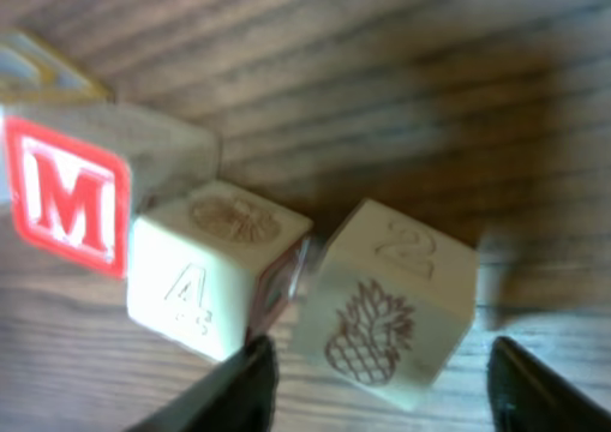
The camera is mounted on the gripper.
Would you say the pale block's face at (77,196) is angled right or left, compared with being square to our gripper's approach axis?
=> left
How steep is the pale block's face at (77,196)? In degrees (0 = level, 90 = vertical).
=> 1 degree
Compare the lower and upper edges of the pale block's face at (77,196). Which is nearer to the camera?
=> the upper edge
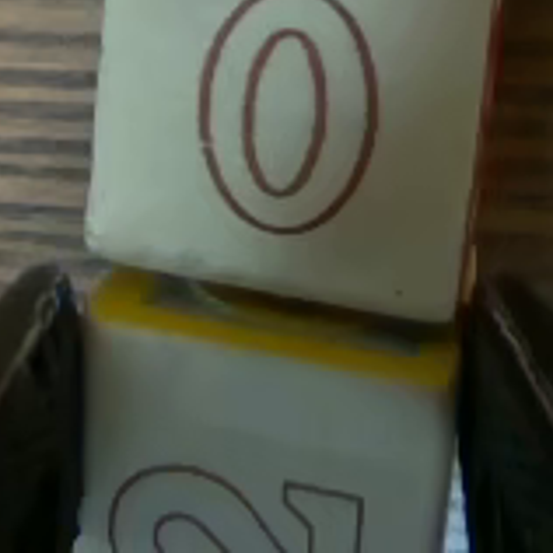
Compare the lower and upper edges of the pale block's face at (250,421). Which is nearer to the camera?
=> the upper edge
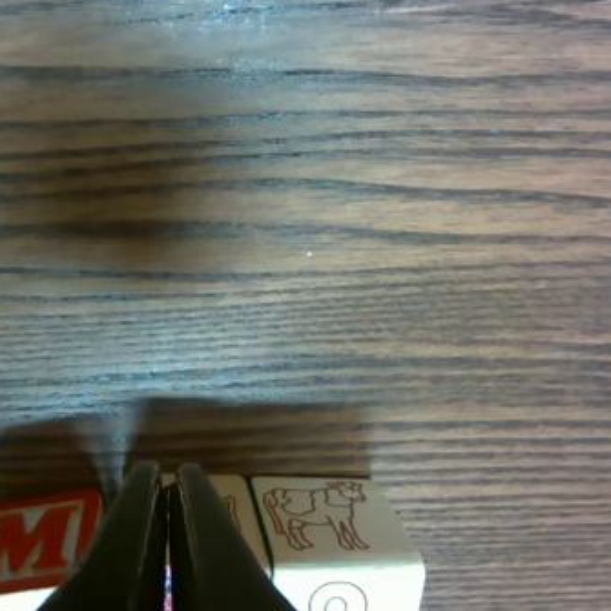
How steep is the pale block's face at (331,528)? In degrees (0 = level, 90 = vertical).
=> 89 degrees
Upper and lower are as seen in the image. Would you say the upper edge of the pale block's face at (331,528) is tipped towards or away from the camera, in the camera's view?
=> away from the camera
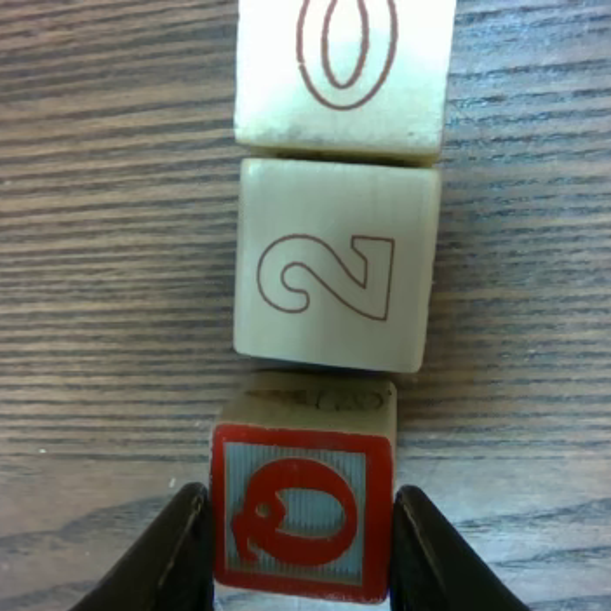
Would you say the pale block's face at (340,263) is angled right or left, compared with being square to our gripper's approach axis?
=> left
